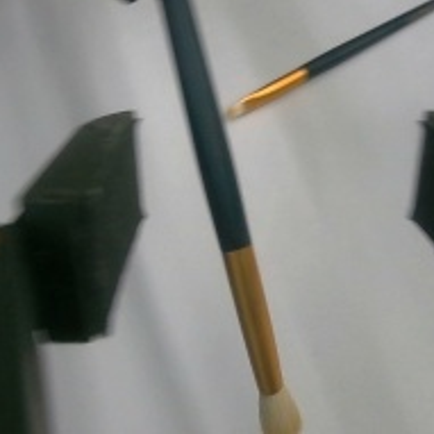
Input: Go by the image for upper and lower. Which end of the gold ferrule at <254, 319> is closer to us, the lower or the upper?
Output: The upper end.
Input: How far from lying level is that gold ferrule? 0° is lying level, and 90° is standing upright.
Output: 38°.
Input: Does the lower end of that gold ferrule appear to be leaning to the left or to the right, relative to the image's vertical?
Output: To the right.
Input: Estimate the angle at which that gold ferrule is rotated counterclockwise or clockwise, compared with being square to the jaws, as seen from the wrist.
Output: Counterclockwise by 14°.
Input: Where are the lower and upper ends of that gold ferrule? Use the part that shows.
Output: <273, 394> and <236, 249>
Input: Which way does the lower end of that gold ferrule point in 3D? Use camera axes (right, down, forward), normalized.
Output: (0.25, 0.93, 0.26)
